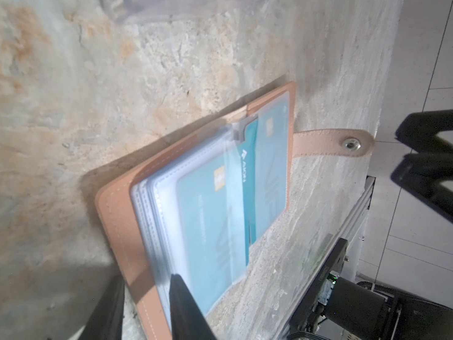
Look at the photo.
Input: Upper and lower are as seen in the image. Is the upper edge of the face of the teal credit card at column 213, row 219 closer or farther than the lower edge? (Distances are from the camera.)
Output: Closer.
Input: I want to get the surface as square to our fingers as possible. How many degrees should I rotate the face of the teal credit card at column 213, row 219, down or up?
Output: Turn it 14 degrees down.
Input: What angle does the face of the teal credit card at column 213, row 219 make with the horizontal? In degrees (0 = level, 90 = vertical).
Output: 2 degrees.
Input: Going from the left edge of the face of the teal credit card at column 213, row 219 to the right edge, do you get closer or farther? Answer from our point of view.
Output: Farther.
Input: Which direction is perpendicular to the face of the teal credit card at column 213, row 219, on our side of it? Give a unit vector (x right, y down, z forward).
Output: x=0.82, y=0.19, z=-0.55
